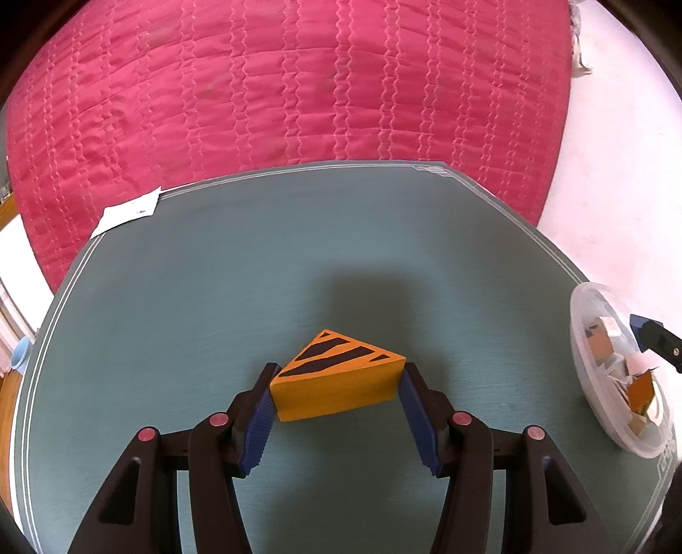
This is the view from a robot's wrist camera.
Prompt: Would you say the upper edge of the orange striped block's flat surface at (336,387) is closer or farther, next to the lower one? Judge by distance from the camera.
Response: Closer

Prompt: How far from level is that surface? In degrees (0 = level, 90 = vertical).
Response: 69°

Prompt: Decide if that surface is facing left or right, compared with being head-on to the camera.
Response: Right

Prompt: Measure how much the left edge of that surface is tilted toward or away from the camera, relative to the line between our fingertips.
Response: 12° toward

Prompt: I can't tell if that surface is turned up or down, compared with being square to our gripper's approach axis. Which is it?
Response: Down

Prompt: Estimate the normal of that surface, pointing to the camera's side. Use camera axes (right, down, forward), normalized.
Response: [0.21, 0.35, -0.92]

